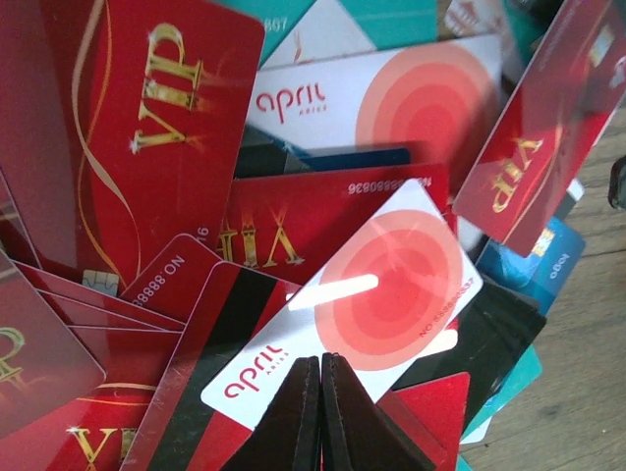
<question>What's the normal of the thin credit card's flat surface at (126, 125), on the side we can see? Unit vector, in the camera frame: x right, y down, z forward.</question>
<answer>x=0.22, y=0.25, z=-0.94</answer>
